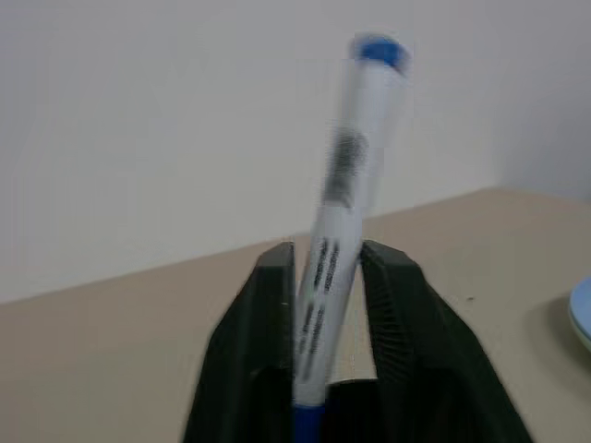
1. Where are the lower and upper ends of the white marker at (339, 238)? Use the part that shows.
(294, 442) and (381, 36)
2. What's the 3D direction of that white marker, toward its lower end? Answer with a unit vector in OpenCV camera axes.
x=-0.20, y=0.98, z=0.07
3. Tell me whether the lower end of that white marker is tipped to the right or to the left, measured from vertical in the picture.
Left.
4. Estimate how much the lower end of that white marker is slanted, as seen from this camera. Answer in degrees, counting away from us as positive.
7
